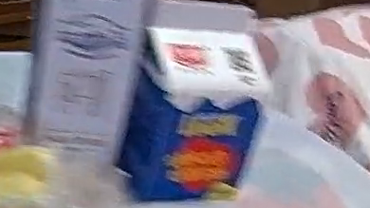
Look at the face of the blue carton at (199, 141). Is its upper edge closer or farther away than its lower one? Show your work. Normal (right, down, forward): [0.45, 0.48, -0.75]
Result: closer
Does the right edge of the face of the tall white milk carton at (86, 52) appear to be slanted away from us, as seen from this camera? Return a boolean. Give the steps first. Normal (right, down, forward): [0.32, 0.49, -0.81]
Result: true
